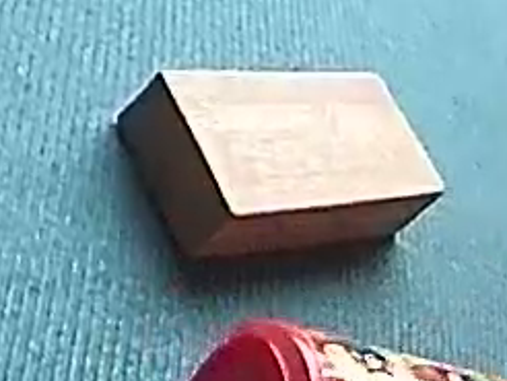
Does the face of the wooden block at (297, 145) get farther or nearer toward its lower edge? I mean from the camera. Nearer.
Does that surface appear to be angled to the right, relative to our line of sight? Yes.
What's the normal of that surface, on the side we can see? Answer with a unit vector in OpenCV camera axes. (0.61, -0.54, -0.58)
